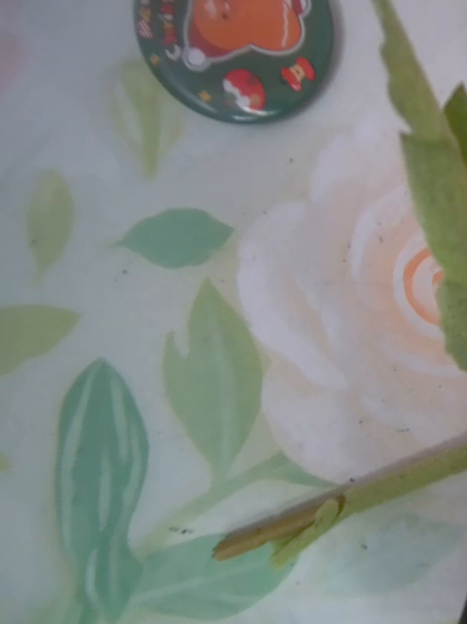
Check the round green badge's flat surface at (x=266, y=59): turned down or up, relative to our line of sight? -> up
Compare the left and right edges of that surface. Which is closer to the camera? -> right
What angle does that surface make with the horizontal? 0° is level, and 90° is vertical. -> 5 degrees
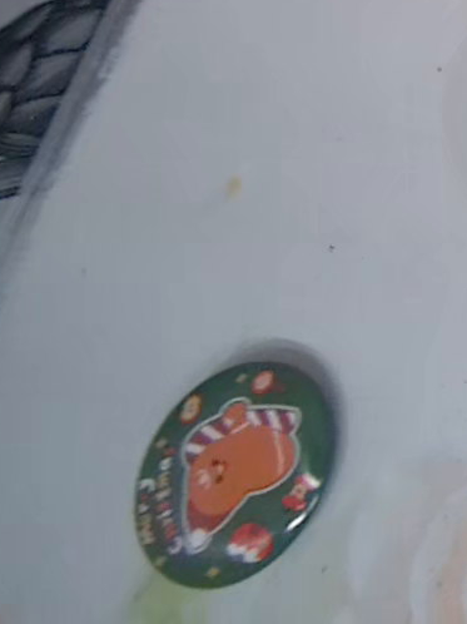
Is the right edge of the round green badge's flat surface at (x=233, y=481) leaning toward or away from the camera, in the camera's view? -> toward
